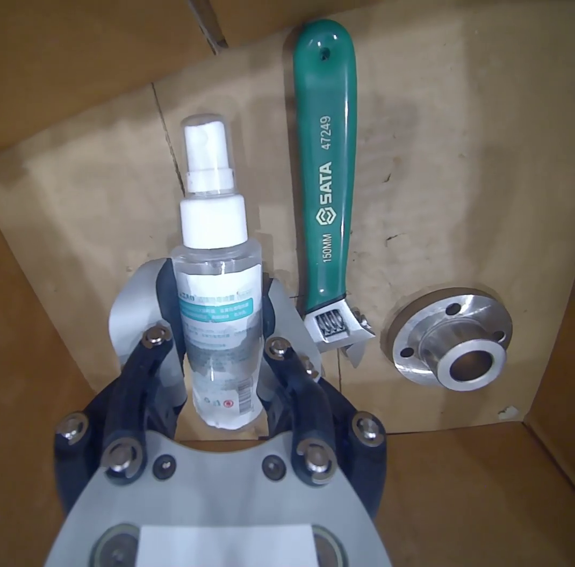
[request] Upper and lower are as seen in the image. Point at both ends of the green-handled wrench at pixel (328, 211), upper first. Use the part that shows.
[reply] (314, 21) and (333, 364)
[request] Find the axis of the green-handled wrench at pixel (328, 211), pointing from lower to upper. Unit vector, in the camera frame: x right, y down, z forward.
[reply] [-0.10, -0.89, -0.44]
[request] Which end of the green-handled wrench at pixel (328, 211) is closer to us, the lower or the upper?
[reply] the upper end
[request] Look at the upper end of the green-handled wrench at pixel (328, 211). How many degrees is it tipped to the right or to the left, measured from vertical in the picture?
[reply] 3 degrees to the left
